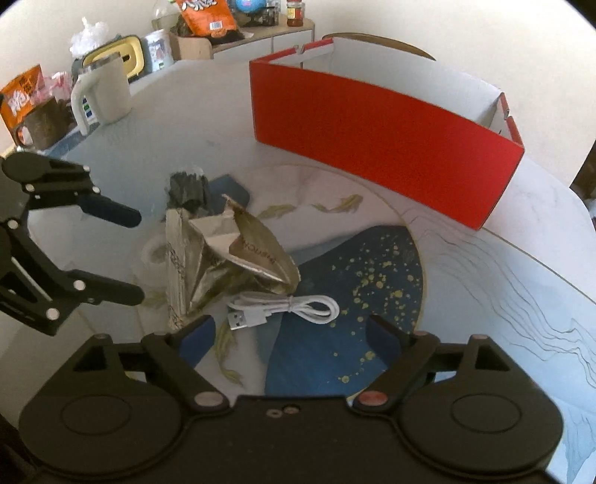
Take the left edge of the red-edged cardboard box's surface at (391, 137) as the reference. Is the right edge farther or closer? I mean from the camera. Closer
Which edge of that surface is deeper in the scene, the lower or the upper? Lower
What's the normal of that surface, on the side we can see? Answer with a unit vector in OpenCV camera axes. [-0.52, 0.70, -0.49]
